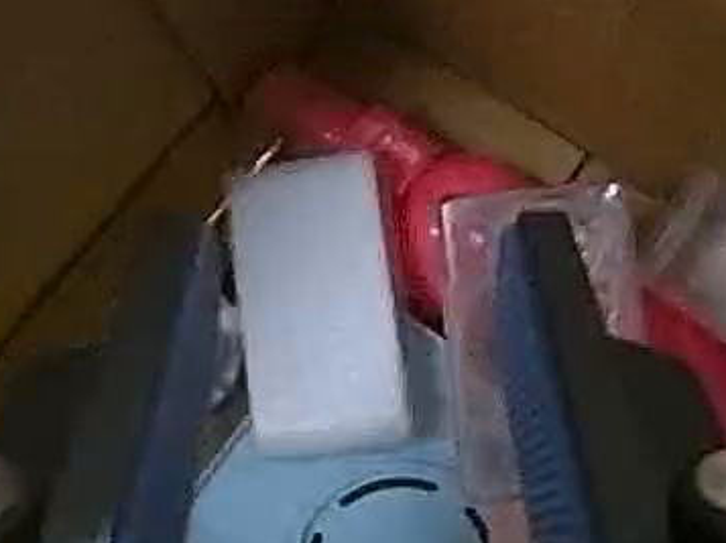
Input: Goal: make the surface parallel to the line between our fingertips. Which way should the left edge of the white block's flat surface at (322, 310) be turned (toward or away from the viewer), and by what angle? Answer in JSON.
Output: {"turn": "toward", "degrees": 7}
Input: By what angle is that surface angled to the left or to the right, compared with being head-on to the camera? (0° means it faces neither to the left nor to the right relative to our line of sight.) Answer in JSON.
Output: {"direction": "left", "degrees": 7}
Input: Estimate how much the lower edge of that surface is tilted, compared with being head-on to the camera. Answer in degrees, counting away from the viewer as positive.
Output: -6
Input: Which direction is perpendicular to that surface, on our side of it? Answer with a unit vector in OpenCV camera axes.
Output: x=-0.10, y=-0.14, z=-0.99
